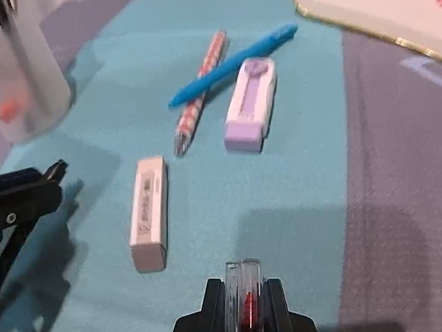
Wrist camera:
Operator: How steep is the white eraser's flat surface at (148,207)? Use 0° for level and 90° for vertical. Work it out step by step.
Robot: Normal (right, down, forward): (-0.18, -0.63, -0.75)
Up: (-0.14, -0.61, -0.78)
Result: 3 degrees
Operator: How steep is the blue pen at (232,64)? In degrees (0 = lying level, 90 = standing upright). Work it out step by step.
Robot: Ends: right (297,26); left (169,107)
Axis, left to right (right, down, forward): (0.66, -0.60, 0.46)
Up: (-0.14, -0.61, -0.78)
Result: 5 degrees
